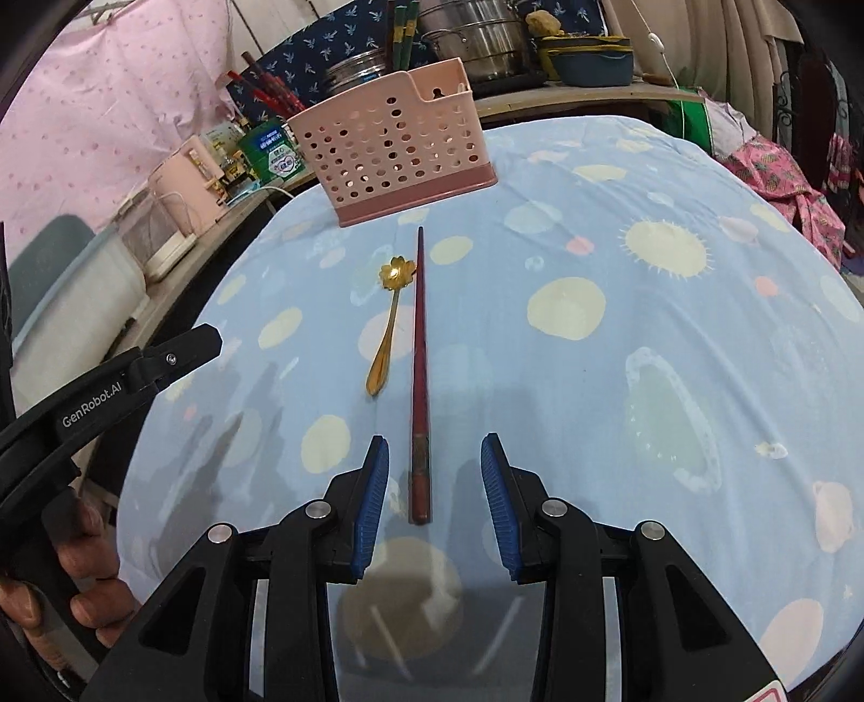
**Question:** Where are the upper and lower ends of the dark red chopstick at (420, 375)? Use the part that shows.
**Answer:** (420, 226) and (421, 524)

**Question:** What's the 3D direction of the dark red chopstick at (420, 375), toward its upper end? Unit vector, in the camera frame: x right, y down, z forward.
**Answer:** [-0.02, -0.73, 0.68]

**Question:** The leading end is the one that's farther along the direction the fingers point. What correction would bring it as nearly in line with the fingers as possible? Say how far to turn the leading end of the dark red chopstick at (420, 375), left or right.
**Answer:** Turn it 2 degrees right.

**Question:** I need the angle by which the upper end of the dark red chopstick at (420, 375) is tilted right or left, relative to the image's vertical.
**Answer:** 0 degrees.

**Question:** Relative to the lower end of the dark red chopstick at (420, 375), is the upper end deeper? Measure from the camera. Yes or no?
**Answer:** Yes.

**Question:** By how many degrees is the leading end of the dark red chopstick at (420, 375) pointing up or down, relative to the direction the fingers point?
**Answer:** 35 degrees up.

